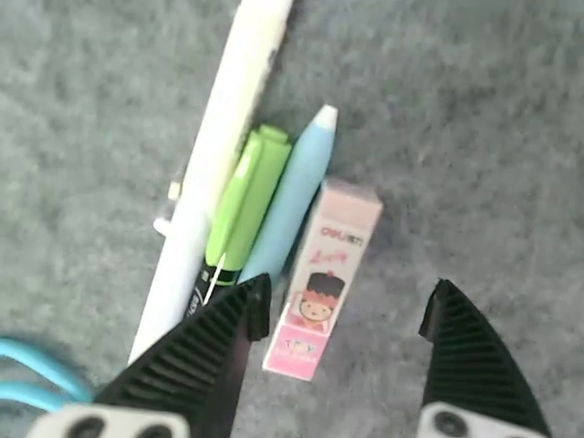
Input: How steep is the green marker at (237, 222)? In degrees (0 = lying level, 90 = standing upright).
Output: 3 degrees
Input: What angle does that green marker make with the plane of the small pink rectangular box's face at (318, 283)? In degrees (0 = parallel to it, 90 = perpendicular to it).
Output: 0 degrees
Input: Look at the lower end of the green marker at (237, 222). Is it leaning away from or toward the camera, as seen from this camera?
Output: away from the camera
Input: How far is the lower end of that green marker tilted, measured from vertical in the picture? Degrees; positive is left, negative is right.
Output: 23
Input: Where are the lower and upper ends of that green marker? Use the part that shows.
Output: (195, 319) and (277, 128)
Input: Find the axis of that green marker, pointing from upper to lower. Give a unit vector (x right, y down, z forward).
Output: (-0.41, 0.87, 0.28)
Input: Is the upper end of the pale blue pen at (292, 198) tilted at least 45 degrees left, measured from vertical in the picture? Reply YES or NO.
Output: NO
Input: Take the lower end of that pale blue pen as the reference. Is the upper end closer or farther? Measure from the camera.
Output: closer
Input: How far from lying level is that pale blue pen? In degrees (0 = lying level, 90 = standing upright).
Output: 1 degree
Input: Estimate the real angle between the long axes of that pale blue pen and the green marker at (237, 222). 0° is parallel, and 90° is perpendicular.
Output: 4 degrees
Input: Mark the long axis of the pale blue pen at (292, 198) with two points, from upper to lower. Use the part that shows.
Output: (330, 106) and (255, 289)
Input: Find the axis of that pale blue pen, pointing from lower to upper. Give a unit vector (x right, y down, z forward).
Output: (0.37, -0.90, -0.22)
